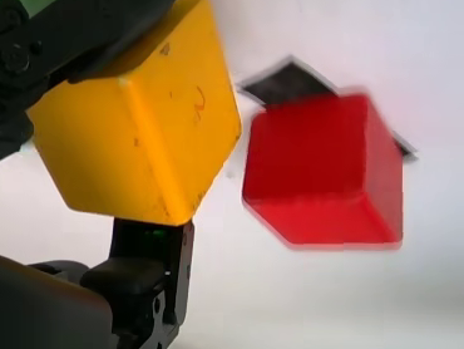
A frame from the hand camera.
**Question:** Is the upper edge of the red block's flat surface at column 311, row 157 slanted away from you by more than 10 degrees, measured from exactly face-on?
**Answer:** yes

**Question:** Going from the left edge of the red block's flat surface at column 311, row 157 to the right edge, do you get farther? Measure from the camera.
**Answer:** no

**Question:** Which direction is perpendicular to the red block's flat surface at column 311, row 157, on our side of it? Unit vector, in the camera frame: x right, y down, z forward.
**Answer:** [-0.47, -0.47, -0.75]

